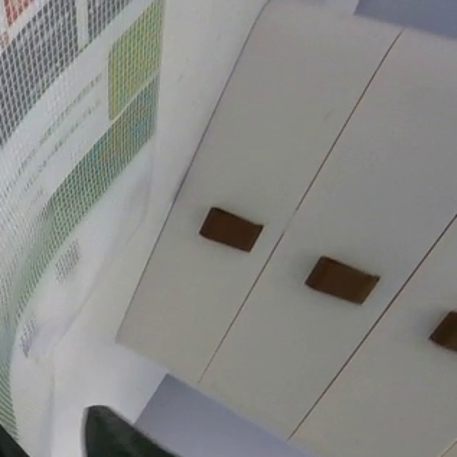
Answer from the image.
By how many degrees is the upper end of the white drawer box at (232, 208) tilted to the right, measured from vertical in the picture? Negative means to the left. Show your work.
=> Ends: upper (331, 10); lower (154, 365)
Result: 26
